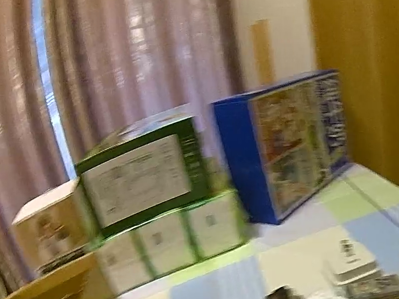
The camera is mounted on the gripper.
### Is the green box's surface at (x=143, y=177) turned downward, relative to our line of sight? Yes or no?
yes

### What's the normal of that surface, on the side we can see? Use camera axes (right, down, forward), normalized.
(0.05, 0.17, -0.98)

